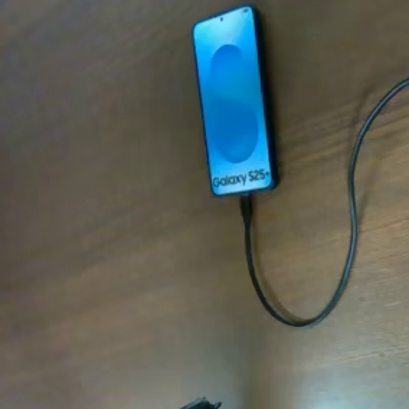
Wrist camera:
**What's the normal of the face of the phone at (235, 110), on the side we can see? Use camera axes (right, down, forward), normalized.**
x=-0.75, y=0.00, z=-0.66

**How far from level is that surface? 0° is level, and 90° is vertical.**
1°

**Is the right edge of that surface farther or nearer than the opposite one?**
nearer

